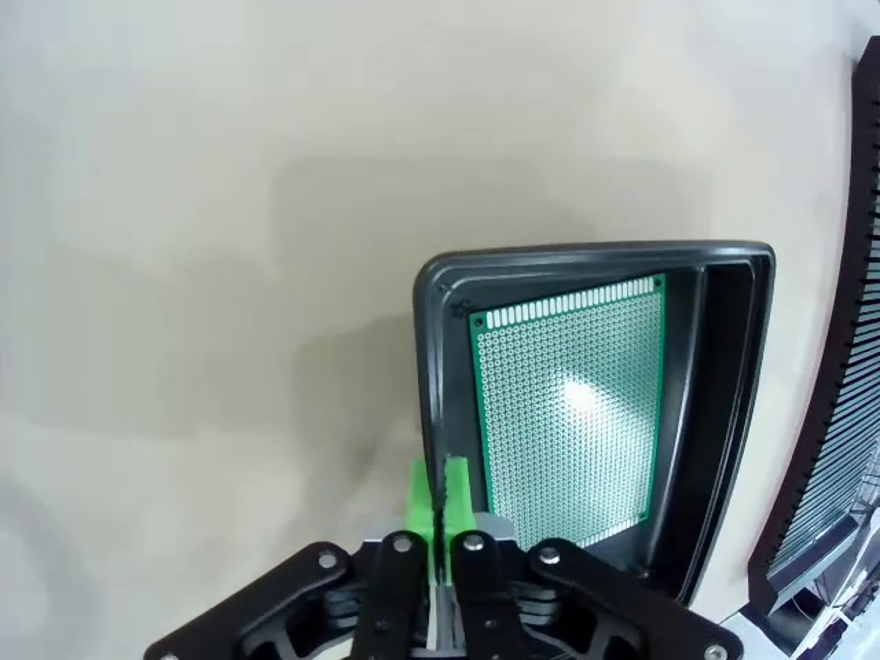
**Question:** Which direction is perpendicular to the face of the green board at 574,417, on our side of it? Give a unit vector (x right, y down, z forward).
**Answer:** x=0.28, y=0.28, z=-0.92

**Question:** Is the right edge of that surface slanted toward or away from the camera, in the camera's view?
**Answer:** away

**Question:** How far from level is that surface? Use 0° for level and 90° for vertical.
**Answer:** 4°

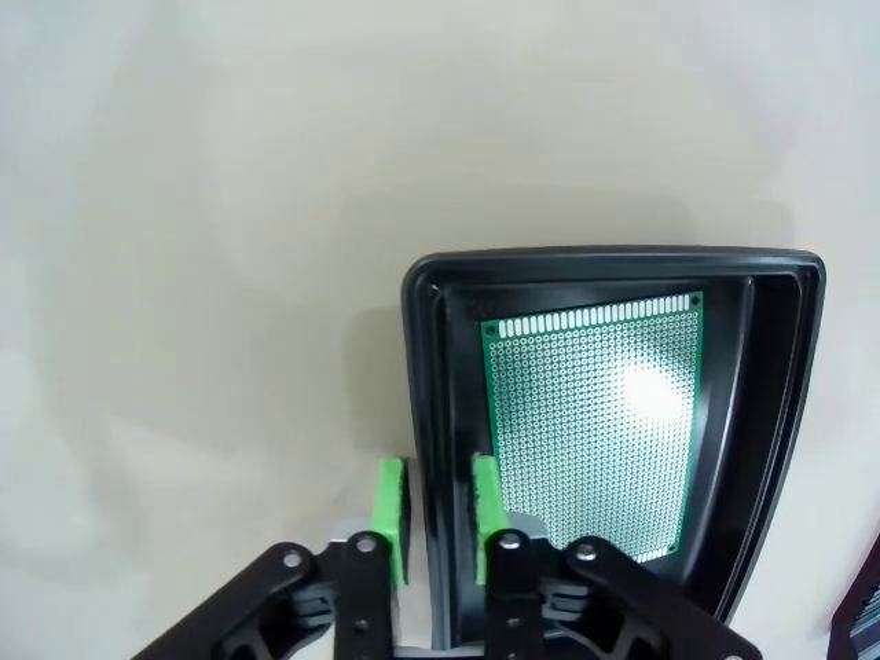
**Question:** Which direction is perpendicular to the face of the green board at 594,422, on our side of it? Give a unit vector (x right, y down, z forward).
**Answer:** x=0.09, y=0.28, z=-0.95

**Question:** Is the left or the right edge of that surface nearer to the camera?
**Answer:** left

